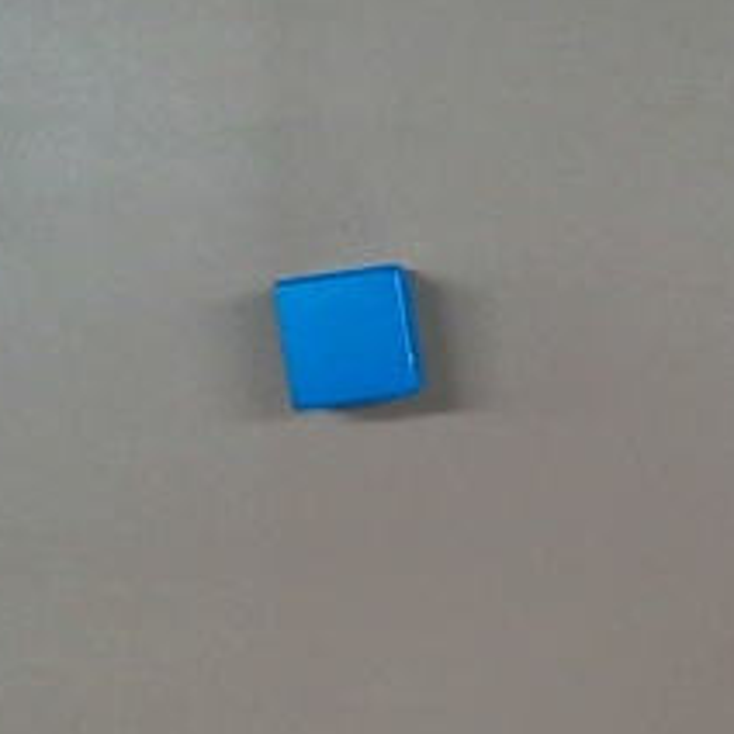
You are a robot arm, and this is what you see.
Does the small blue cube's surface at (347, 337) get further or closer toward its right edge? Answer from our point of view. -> closer
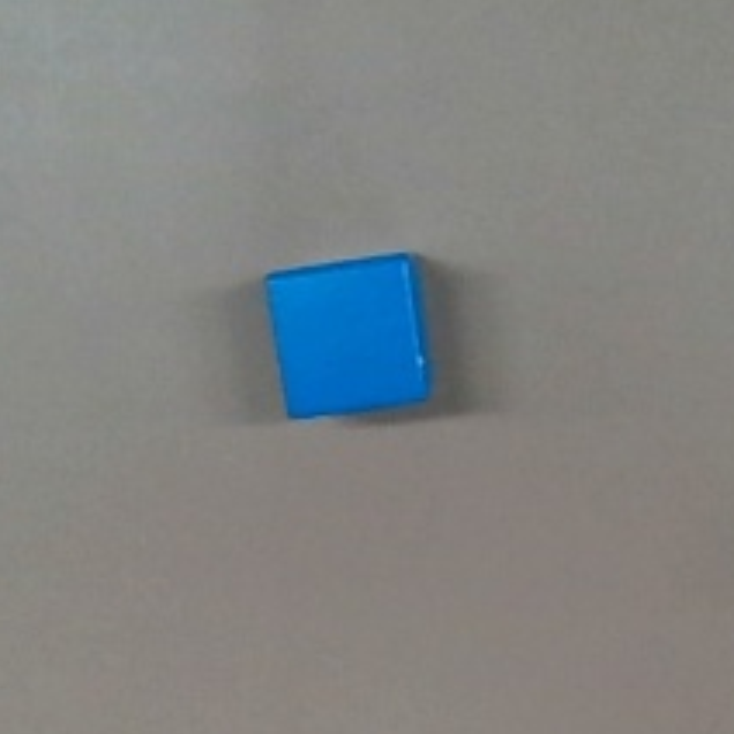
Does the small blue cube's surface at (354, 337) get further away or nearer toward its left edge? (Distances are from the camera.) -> further away
